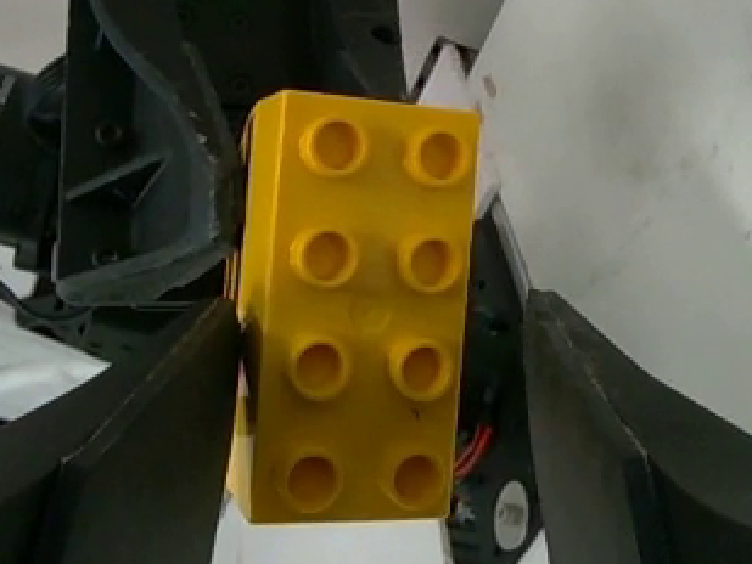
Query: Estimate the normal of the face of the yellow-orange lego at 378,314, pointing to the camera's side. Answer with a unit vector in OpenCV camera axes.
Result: [0.20, 0.07, -0.98]
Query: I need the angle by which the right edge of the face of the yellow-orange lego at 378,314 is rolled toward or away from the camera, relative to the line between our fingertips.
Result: 14 deg away
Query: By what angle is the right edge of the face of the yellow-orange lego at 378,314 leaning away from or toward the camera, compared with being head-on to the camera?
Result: 12 deg away
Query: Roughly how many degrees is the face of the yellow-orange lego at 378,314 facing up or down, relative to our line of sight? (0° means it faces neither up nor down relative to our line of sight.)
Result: 6 deg down
